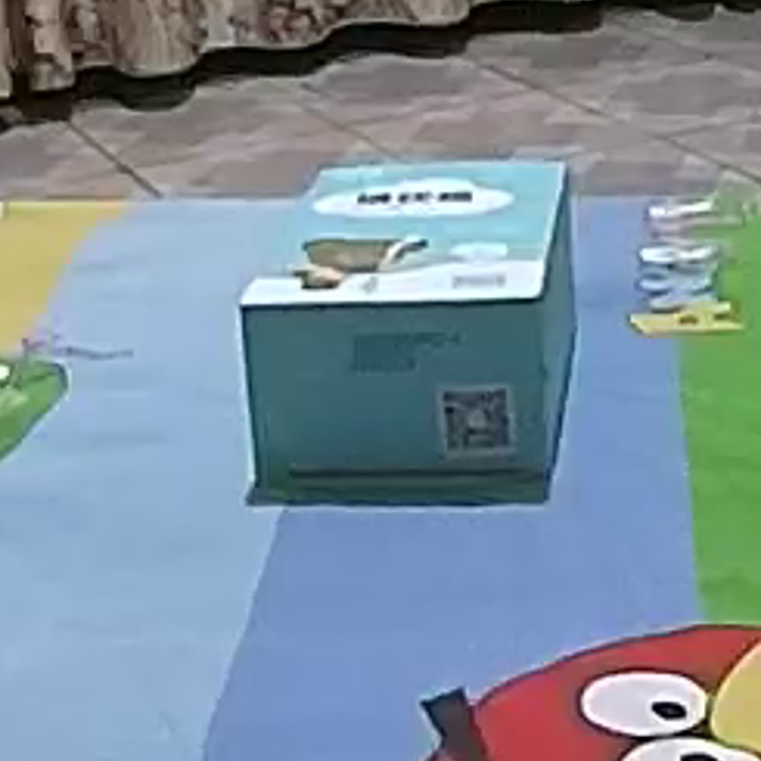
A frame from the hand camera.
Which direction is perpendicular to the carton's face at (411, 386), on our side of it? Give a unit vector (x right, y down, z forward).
[-0.15, 0.32, -0.94]

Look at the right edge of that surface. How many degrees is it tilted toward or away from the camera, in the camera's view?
toward the camera by 8 deg

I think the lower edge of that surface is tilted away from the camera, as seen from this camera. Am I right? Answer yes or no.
yes

